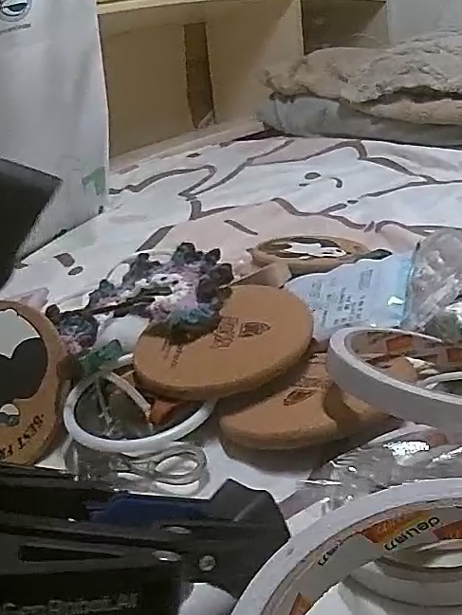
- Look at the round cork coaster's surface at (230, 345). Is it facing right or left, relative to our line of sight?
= Left
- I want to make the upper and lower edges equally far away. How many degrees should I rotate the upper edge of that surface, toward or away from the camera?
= Turn it toward the camera by 58 degrees
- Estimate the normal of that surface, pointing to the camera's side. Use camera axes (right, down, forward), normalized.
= (-0.18, -0.86, -0.47)
